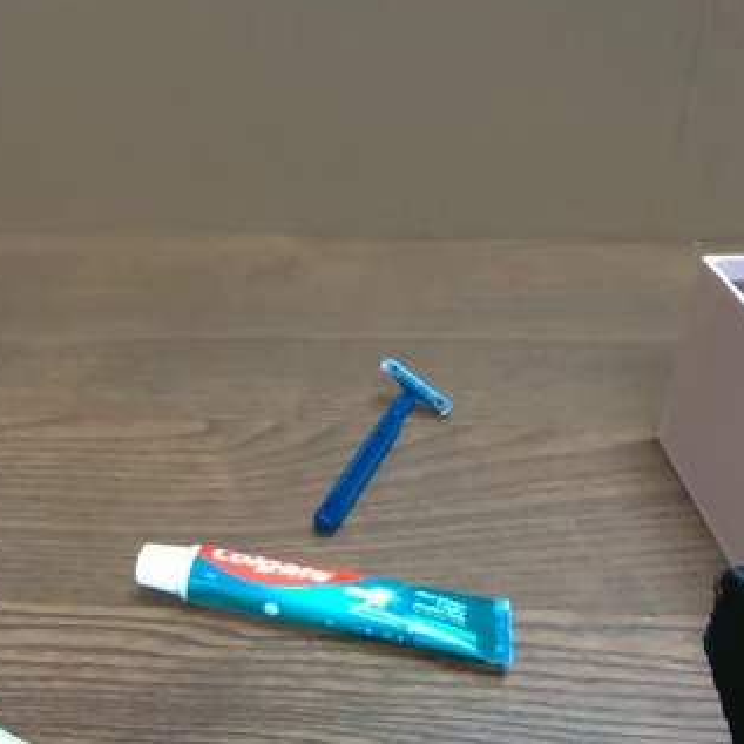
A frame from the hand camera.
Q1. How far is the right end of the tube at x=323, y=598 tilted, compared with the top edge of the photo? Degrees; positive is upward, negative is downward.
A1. -11

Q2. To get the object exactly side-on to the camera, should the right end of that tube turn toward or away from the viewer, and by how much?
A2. turn it away from the viewer by 6°

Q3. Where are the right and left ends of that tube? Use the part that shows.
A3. x=513, y=633 and x=137, y=563

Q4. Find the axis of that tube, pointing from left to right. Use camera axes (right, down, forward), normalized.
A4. x=0.99, y=0.15, z=-0.08

